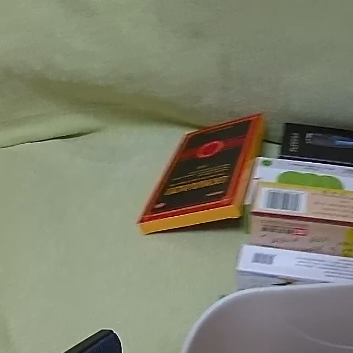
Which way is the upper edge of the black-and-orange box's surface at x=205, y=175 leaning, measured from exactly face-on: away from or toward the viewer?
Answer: away from the viewer
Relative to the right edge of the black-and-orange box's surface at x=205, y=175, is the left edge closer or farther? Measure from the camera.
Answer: farther
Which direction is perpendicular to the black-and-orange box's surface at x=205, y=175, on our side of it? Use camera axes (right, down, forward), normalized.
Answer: (-0.47, -0.76, -0.45)
